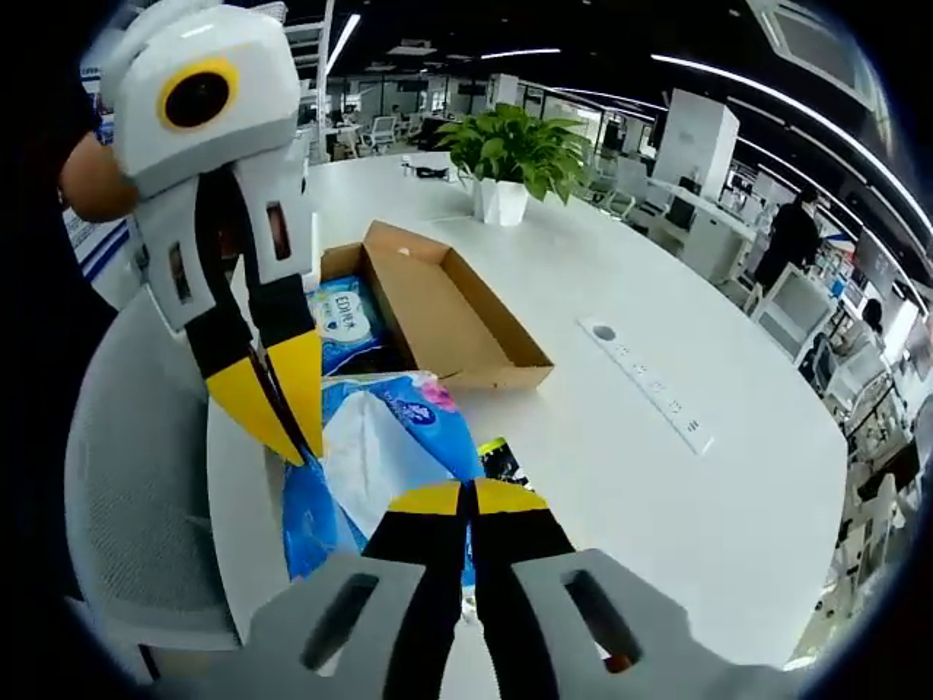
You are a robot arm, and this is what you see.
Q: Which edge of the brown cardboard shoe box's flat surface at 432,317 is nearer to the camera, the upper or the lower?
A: lower
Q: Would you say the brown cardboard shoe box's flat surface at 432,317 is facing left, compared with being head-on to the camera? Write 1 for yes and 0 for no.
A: 0
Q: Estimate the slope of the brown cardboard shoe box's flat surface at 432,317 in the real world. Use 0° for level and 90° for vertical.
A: 29 degrees
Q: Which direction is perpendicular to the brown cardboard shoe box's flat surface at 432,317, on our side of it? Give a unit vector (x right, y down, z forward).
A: x=0.52, y=-0.73, z=-0.45
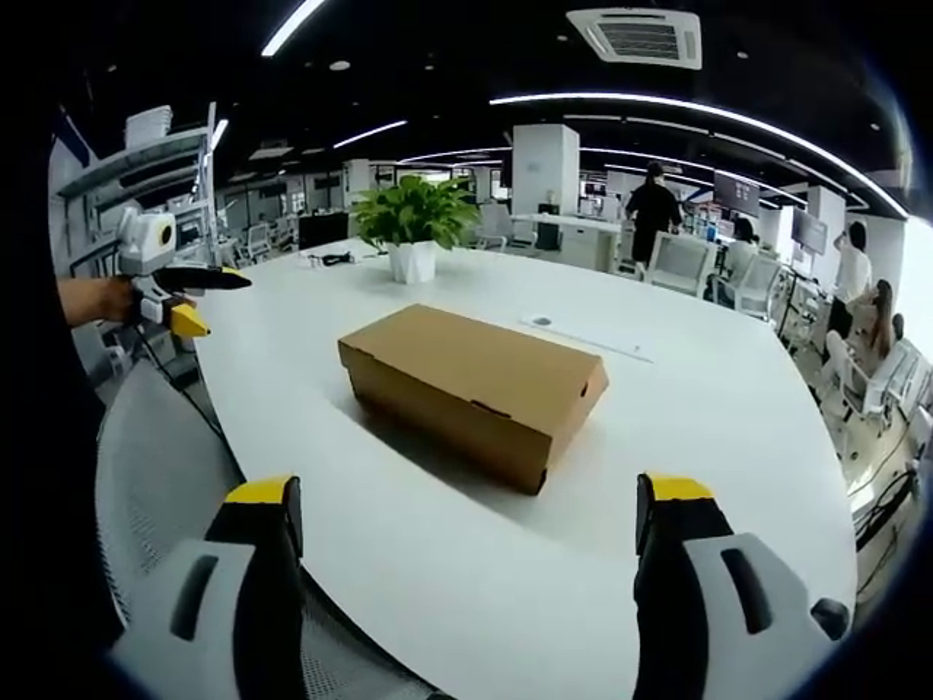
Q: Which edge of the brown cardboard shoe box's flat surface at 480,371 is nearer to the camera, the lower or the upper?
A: lower
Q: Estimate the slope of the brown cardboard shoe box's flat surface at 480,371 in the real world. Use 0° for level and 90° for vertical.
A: 0 degrees
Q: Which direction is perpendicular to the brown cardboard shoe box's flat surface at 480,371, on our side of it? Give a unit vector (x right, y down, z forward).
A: x=-0.02, y=-0.86, z=-0.51
